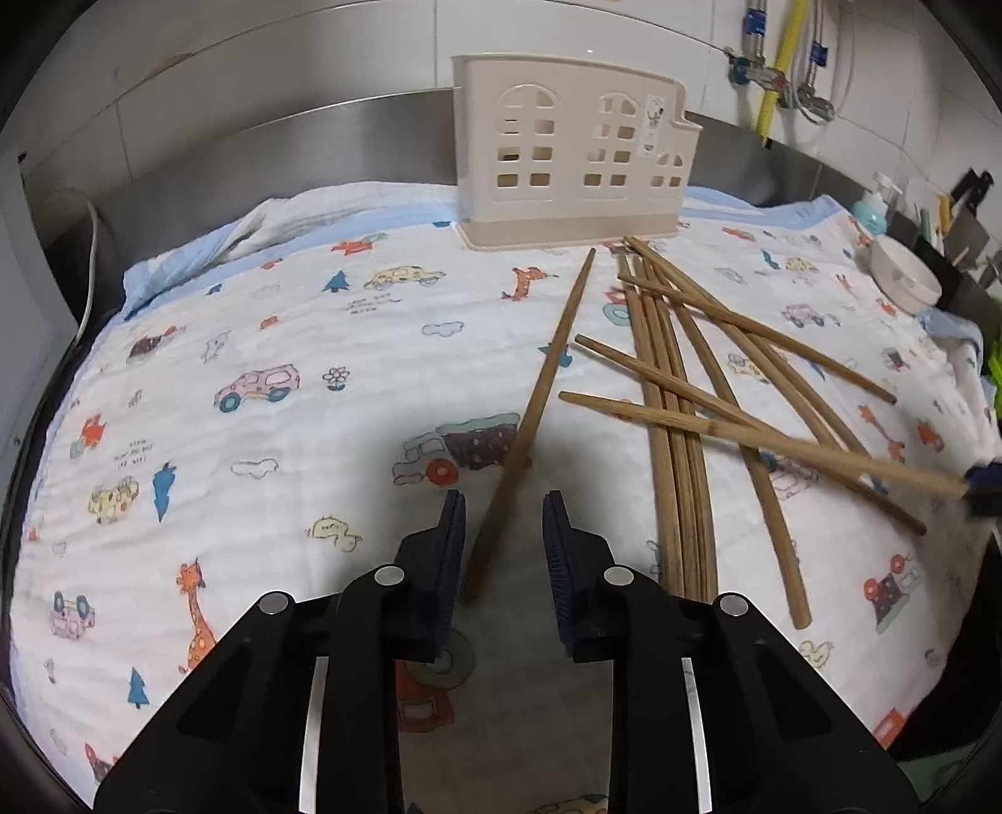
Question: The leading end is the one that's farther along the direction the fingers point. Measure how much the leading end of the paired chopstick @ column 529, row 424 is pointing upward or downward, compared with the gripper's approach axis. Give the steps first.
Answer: Ends: upper column 591, row 247; lower column 463, row 599
Axis, lower to upper (right, down, forward): x=0.32, y=-0.73, z=0.60
Fingers: x=0.00, y=-0.27, z=0.96
Result: Upward by 35 deg.

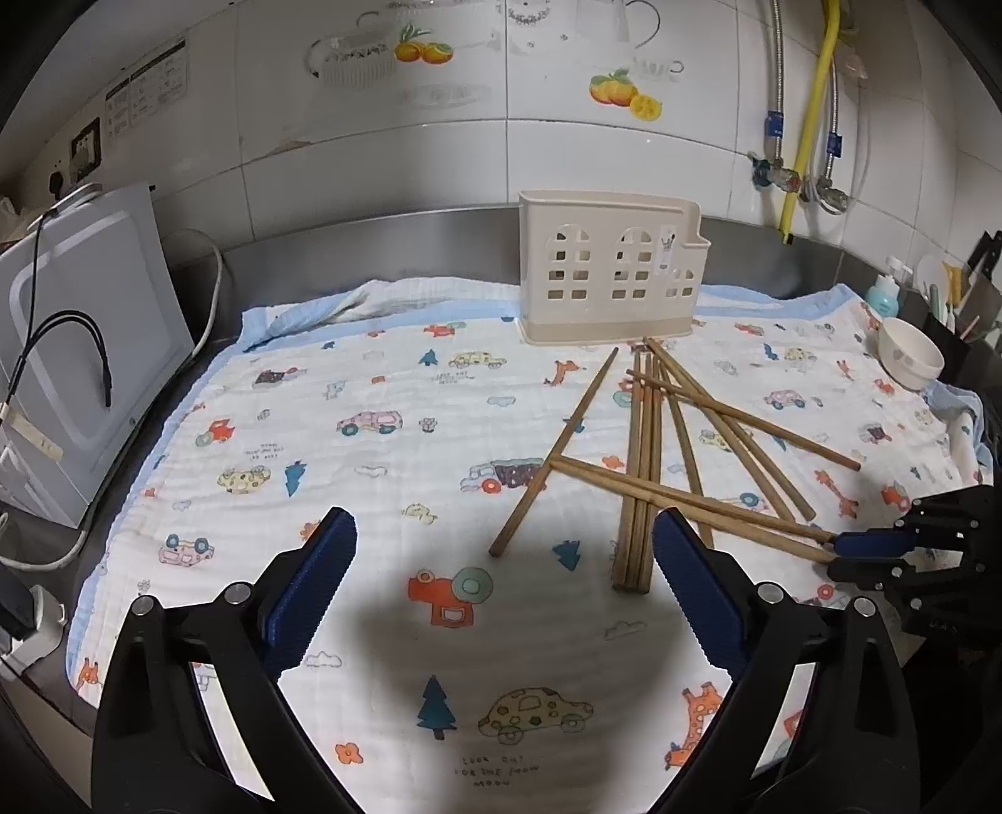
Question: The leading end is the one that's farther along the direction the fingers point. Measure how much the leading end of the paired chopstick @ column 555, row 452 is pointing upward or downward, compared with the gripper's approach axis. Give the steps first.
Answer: Ends: upper column 616, row 346; lower column 491, row 555
Axis, lower to upper (right, down, forward): x=0.48, y=-0.58, z=0.66
Fingers: x=0.00, y=-0.27, z=0.96
Result: Upward by 26 deg.

